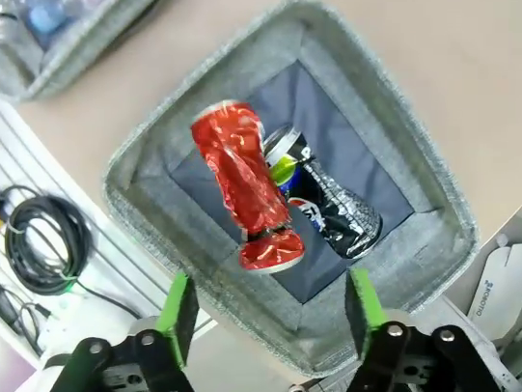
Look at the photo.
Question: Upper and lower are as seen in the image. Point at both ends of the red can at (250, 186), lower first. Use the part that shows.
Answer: (282, 270) and (219, 102)

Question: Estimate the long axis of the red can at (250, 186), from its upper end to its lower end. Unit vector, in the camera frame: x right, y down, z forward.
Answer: x=0.35, y=0.94, z=0.03

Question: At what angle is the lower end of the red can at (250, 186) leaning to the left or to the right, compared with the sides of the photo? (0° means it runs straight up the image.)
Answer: To the right by 21°

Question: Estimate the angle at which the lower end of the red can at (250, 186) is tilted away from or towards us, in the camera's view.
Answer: 0°

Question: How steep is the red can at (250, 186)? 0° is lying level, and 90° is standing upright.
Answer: 16°

